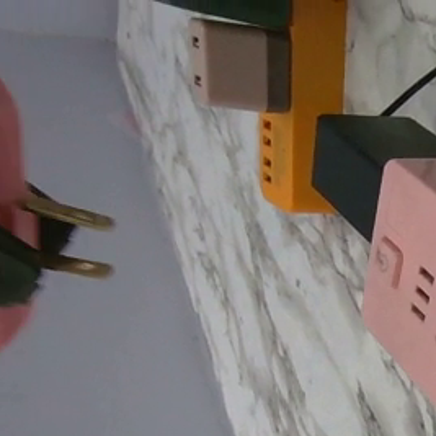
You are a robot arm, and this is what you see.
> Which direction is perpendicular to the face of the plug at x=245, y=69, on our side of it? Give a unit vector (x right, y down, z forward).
x=0.26, y=0.28, z=-0.92
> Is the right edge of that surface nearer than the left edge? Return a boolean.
false
